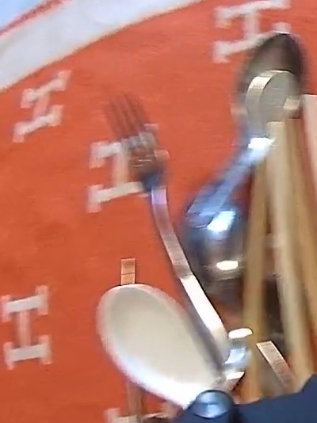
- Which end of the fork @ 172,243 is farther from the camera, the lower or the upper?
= the upper end
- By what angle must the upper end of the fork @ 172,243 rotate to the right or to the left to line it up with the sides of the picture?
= turn it to the right by 22 degrees
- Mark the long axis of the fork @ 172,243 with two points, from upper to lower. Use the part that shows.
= 126,94 and 240,383
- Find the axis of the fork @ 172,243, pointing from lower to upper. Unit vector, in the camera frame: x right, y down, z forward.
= [-0.29, -0.78, 0.56]
